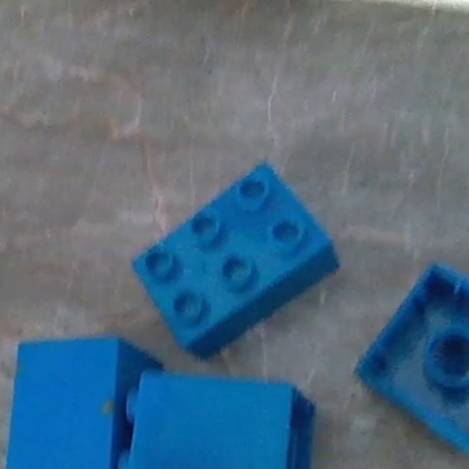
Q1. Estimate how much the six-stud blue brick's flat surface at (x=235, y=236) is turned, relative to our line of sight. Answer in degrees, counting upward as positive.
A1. 23

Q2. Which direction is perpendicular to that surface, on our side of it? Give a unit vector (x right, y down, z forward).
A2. [-0.27, -0.37, -0.89]

